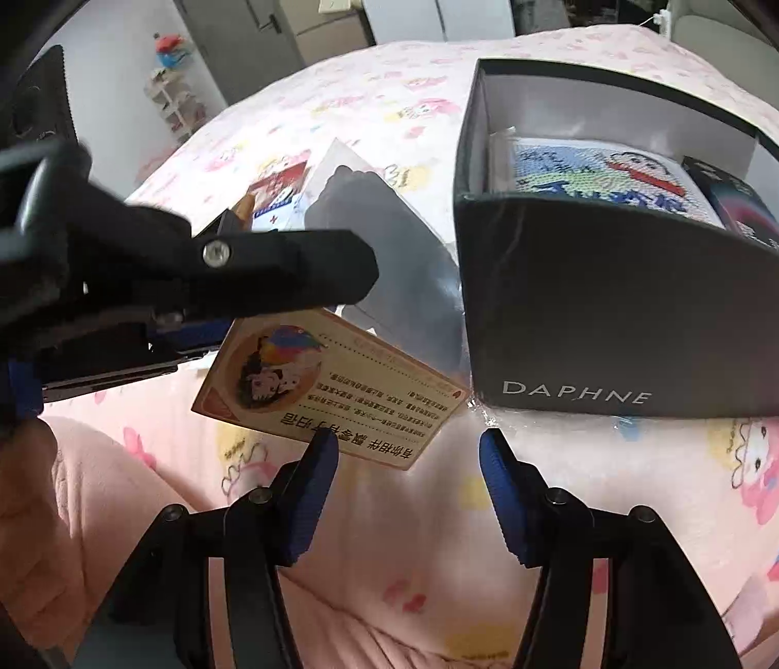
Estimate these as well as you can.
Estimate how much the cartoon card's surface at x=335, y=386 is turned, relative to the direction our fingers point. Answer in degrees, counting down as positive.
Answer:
18
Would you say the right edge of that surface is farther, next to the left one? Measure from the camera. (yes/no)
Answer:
yes
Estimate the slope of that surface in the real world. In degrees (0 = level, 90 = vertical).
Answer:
69°
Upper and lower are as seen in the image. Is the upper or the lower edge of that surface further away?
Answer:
lower
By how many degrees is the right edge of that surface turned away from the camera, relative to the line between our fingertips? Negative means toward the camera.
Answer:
24
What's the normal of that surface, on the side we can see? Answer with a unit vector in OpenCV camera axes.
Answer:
(0.36, 0.46, -0.81)
